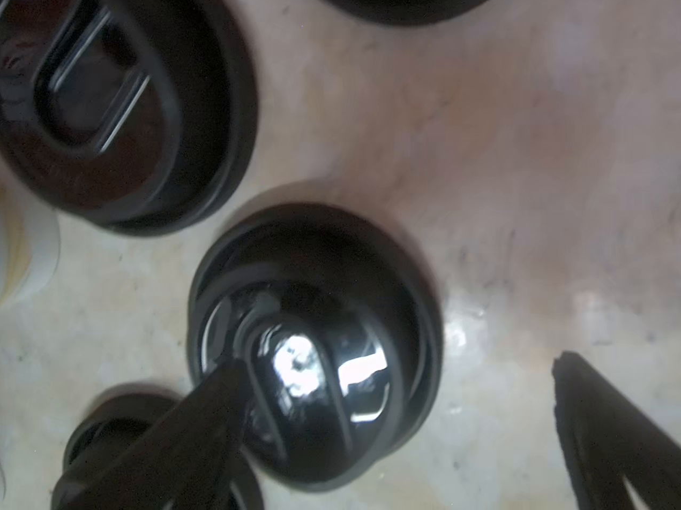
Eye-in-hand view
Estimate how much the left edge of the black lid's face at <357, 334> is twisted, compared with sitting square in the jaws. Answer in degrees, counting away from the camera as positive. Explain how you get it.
Normal (right, down, forward): [-0.33, 0.30, -0.89]
Line between the fingertips: [0.99, 0.02, -0.16]
Result: 10
